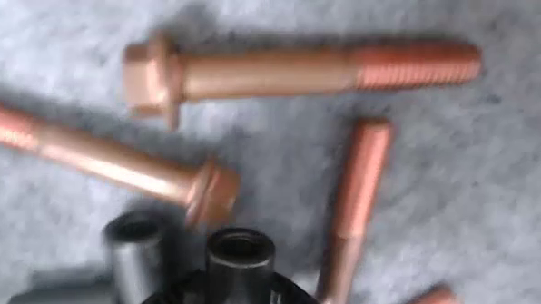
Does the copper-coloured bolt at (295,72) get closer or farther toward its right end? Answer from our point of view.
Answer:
Farther
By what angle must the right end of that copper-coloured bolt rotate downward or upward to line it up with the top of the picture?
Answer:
Turn it 3° downward
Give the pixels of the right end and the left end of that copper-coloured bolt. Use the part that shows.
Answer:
(481,61) and (124,82)
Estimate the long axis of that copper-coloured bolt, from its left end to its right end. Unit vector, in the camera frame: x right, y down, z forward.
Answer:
(0.99, -0.08, 0.14)
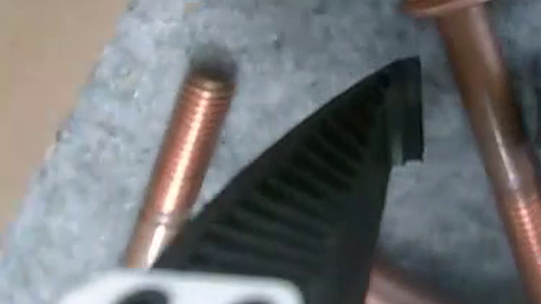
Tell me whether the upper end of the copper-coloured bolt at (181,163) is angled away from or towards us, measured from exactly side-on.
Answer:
Towards us
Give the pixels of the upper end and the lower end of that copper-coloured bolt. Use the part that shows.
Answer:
(213,67) and (146,270)
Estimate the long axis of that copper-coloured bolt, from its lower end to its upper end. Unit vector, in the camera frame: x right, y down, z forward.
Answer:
(0.27, -0.87, -0.42)
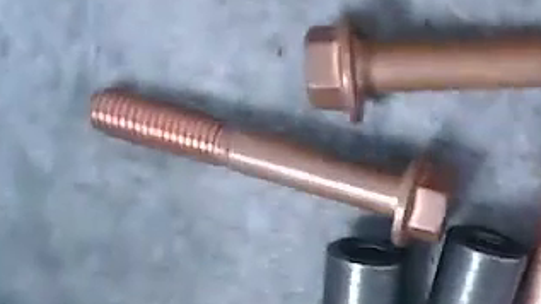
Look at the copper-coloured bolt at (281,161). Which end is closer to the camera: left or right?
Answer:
The right end
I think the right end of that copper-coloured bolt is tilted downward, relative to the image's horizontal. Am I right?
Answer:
Yes
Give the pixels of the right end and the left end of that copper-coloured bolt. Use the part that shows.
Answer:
(448,209) and (89,106)
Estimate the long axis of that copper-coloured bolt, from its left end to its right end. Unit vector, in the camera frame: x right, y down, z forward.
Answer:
(0.91, 0.24, -0.34)
